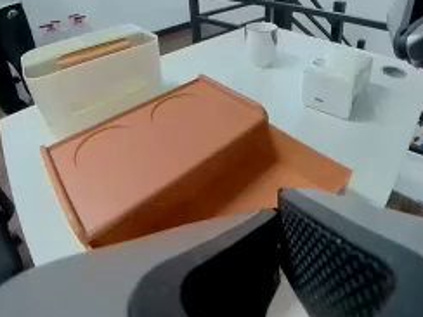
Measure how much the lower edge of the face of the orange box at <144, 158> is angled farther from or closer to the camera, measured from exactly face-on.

45° closer to the camera

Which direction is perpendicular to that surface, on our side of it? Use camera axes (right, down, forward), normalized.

x=-0.06, y=-0.68, z=-0.73

